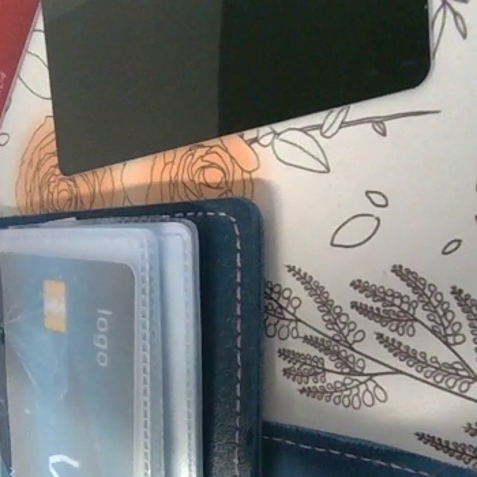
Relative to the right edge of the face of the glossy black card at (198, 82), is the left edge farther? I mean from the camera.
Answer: yes
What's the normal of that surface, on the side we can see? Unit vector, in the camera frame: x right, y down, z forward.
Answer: [-0.57, 0.00, -0.82]
